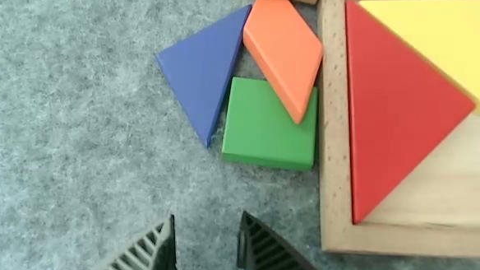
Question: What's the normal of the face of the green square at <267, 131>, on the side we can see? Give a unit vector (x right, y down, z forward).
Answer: x=0.07, y=-0.36, z=-0.93

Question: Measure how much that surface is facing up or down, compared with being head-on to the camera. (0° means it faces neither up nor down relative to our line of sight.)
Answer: up by 22 deg

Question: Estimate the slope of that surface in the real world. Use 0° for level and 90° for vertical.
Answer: 3 deg

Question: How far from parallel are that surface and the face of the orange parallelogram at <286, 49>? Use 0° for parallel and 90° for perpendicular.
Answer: 7 deg

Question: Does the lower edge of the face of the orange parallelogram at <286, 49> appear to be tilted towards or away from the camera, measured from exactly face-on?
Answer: towards

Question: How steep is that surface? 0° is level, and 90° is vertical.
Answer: 9 deg

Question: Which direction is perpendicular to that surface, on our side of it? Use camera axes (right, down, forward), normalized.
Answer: x=0.01, y=-0.46, z=-0.89

